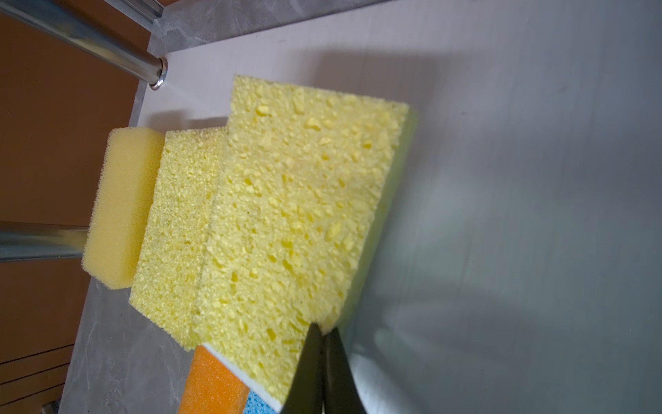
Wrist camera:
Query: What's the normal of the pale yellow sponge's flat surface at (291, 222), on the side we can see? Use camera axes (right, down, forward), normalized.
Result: [-0.40, 0.00, -0.91]
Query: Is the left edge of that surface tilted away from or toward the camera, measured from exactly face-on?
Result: away
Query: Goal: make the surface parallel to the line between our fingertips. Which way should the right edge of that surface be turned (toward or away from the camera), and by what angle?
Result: turn it 26 degrees away from the camera
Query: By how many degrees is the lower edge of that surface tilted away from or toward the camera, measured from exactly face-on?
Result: 4 degrees away
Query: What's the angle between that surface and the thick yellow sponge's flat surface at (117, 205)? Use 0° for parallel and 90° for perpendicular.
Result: 7 degrees
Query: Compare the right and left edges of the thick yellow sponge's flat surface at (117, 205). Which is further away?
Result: left
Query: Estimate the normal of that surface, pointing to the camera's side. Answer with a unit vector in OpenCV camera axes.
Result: [-0.43, -0.11, -0.89]
